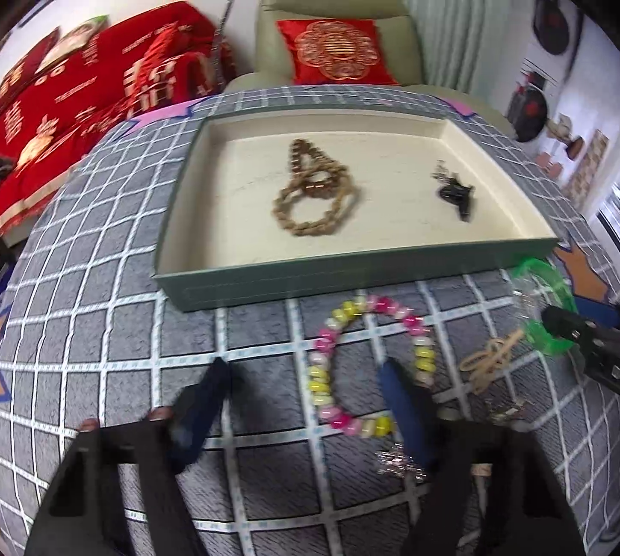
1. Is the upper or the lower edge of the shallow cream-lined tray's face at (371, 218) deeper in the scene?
upper
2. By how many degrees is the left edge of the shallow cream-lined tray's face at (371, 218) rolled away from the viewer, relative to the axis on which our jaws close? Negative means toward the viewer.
0
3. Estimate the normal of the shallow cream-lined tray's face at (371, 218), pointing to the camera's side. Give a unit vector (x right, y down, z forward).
x=0.03, y=-0.57, z=-0.82
